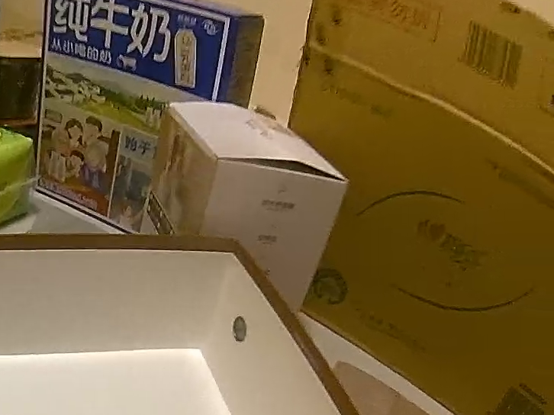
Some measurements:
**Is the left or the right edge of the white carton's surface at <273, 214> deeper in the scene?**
right

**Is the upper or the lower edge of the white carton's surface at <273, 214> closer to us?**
upper

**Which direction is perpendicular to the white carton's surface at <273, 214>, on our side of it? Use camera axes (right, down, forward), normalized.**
x=0.43, y=0.47, z=-0.77

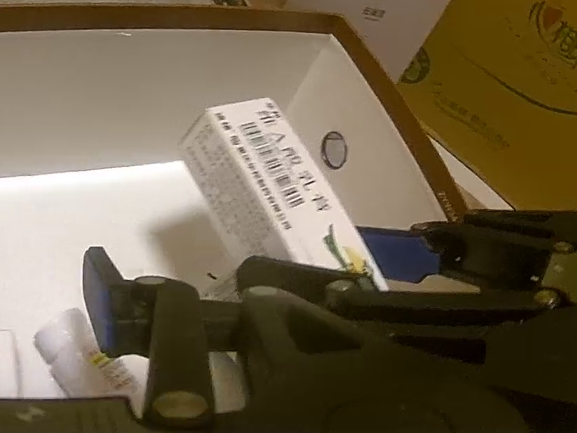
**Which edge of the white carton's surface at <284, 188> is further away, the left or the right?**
right

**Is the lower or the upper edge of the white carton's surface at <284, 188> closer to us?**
lower

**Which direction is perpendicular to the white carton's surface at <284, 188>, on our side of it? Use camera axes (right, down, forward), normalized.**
x=0.53, y=-0.46, z=-0.72

